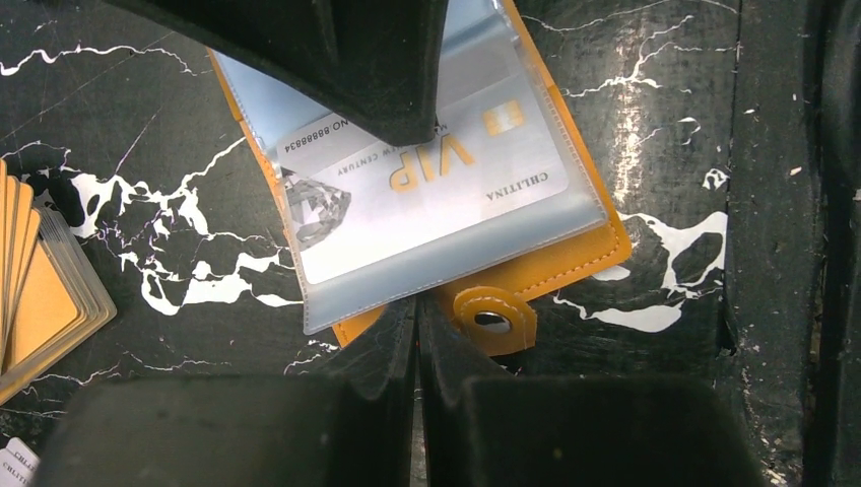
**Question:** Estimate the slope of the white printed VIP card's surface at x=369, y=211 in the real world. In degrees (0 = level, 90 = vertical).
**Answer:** 9 degrees

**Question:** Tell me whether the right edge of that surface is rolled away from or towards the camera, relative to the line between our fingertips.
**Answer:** Towards the camera

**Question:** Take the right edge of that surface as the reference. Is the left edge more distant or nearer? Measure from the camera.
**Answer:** More distant

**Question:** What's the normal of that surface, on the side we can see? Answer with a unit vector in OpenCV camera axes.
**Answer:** x=-0.32, y=-0.04, z=-0.95

